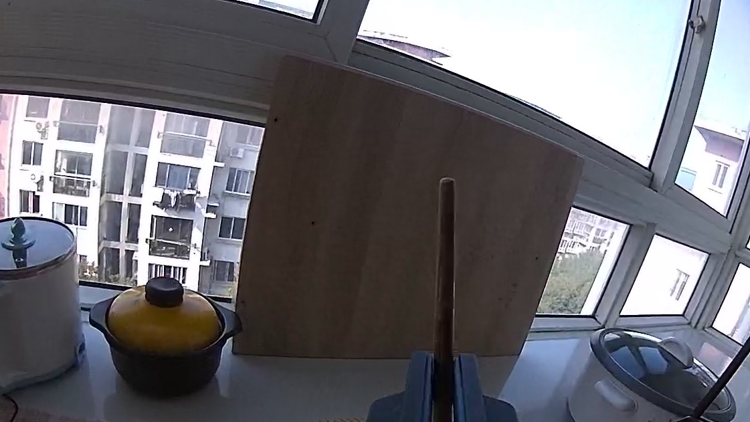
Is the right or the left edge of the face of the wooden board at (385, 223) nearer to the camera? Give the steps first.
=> Normal (right, down, forward): x=0.35, y=0.23, z=-0.91
Result: Left.
